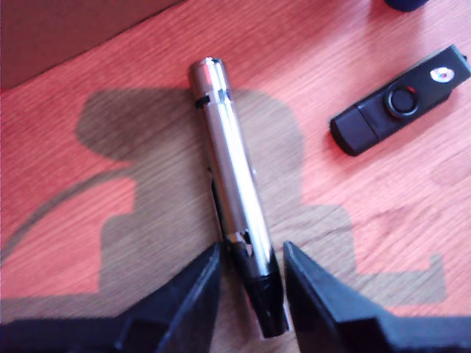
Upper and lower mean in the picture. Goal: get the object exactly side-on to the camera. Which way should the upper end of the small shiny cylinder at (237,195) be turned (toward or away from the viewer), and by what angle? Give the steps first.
Ends: upper (201,59); lower (273,336)
Axis, lower to upper (right, down, forward): (-0.25, -0.96, 0.14)
Result: Turn it 6 degrees toward the viewer.
